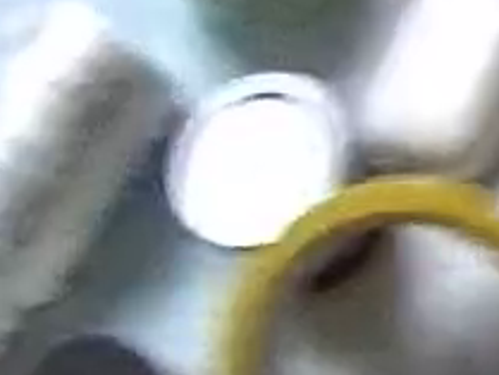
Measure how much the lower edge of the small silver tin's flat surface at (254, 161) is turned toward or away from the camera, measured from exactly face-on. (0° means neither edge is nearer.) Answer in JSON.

{"direction": "toward", "degrees": 26}

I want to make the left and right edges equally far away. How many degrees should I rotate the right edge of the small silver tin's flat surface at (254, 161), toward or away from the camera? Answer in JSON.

{"turn": "away", "degrees": 28}

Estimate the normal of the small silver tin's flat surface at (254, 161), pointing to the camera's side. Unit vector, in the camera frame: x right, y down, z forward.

x=-0.44, y=-0.38, z=-0.82

